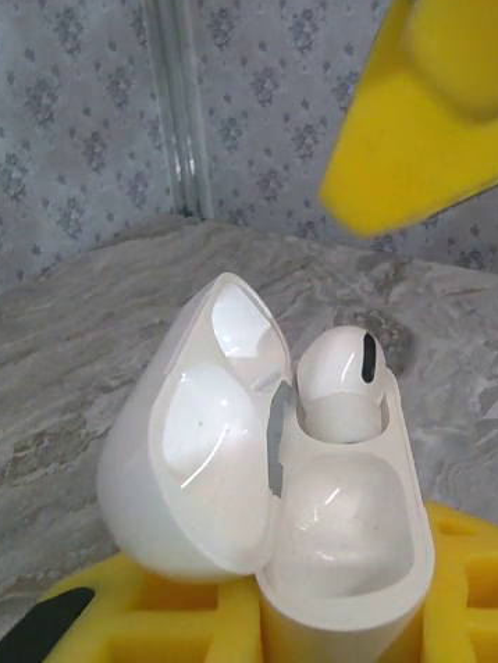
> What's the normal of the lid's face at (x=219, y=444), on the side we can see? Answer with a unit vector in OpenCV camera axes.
(0.72, -0.59, -0.37)
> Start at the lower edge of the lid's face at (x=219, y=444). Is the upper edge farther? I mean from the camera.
yes
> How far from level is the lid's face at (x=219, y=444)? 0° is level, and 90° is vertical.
50°
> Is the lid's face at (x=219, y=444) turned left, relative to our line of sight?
no
